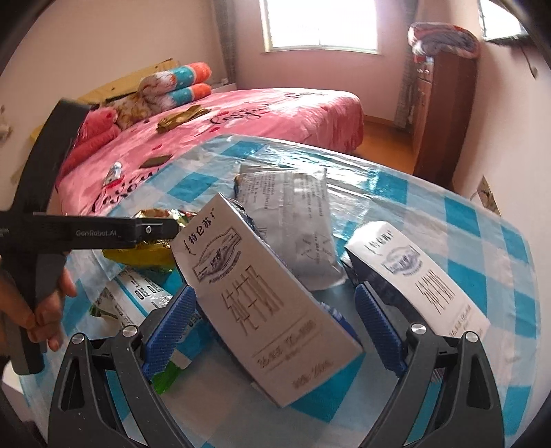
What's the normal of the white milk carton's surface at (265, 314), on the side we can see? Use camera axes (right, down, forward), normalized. [-0.23, -0.38, -0.90]
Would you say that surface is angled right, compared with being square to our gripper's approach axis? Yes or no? no
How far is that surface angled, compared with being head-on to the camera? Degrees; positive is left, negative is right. 16
